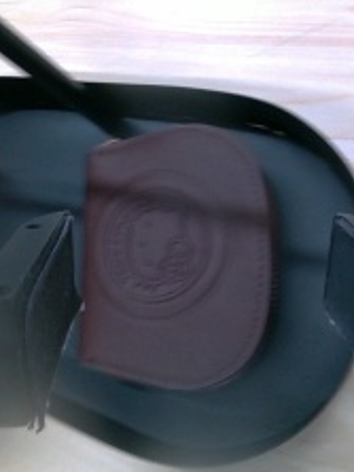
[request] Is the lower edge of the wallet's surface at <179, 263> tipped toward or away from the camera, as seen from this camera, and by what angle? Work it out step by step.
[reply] Normal (right, down, forward): x=-0.36, y=-0.14, z=-0.92
Result: toward the camera by 5 degrees
